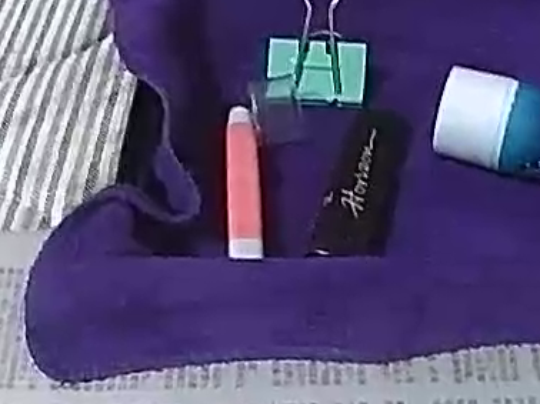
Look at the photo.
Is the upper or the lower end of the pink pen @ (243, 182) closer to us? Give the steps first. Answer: Ends: upper (242, 104); lower (245, 260)
Axis, lower to upper (right, down, forward): x=-0.04, y=-0.70, z=0.71
Result: Lower
